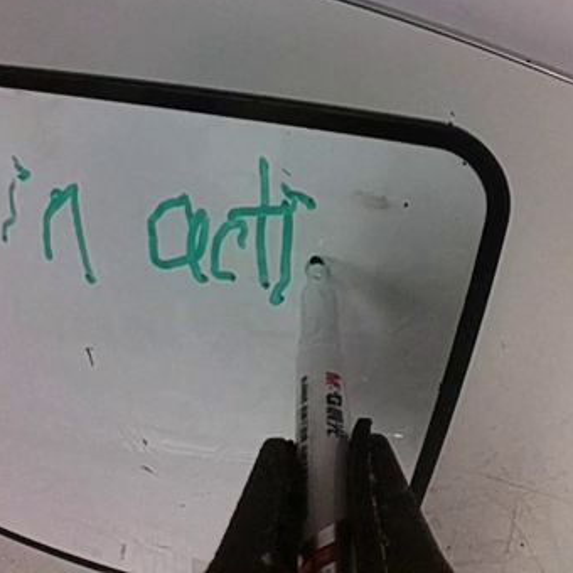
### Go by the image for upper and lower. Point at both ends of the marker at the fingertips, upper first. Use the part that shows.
(317, 256) and (327, 572)

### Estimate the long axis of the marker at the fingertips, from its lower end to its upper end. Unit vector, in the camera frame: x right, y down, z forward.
[0.03, -0.53, 0.85]

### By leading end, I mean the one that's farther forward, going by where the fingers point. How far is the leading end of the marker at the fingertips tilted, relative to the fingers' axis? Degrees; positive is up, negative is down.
-6

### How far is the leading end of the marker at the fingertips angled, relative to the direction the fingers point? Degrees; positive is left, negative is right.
1

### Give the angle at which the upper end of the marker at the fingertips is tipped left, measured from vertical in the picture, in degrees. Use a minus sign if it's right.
2

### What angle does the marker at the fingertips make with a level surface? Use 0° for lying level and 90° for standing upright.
28°

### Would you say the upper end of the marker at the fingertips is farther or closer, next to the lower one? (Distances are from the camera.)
farther

